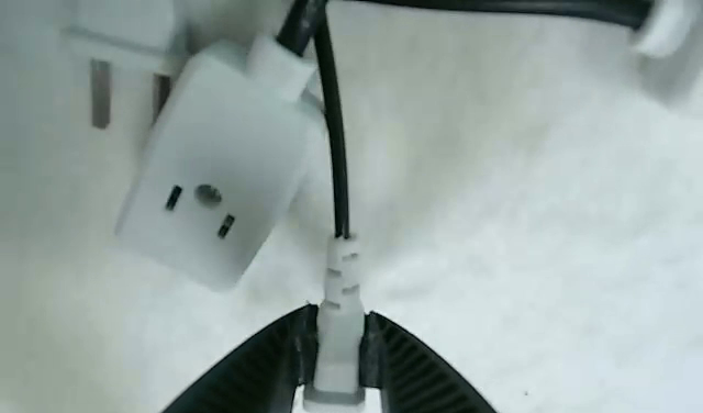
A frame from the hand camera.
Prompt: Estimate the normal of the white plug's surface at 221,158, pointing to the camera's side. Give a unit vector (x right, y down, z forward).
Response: [-0.09, 0.39, -0.92]

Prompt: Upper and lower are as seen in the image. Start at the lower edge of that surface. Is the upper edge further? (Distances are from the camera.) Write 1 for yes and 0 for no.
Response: 0

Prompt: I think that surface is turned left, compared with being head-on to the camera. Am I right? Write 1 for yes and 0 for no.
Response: 1

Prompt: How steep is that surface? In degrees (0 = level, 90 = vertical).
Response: 1°.

